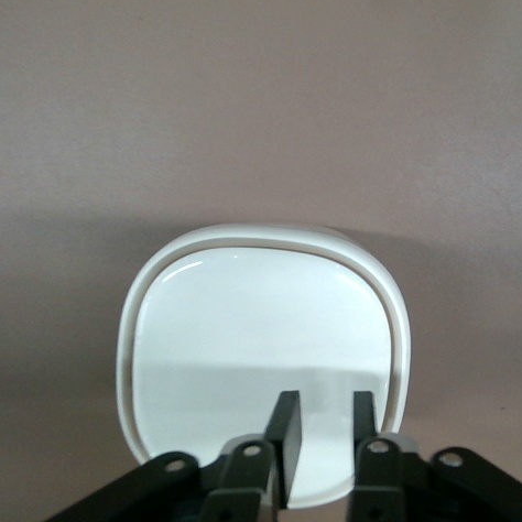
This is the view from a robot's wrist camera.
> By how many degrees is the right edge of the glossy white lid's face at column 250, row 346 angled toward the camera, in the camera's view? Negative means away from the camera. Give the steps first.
Normal (right, down, forward): x=-0.18, y=0.15, z=-0.97
Result: 12
